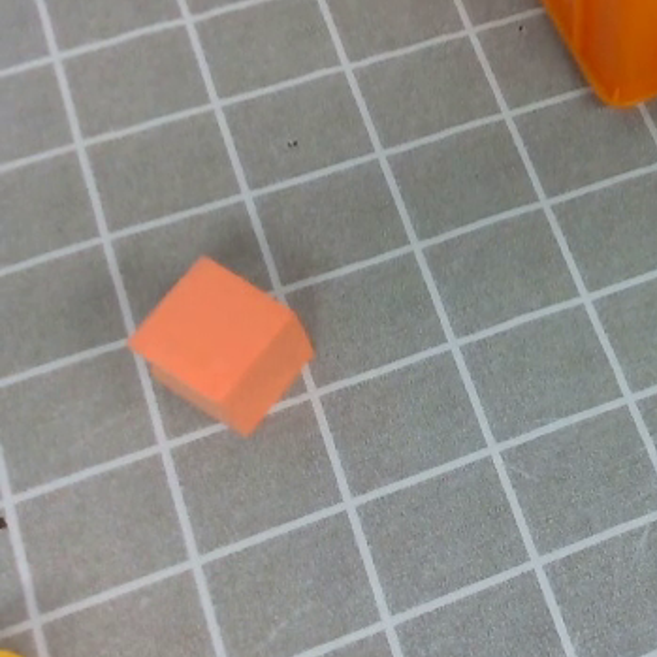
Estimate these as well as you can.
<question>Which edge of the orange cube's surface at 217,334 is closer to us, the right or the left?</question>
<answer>right</answer>
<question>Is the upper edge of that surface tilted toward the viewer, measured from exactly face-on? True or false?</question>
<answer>false</answer>
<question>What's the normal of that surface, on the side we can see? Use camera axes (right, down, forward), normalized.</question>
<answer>(-0.17, -0.37, -0.91)</answer>
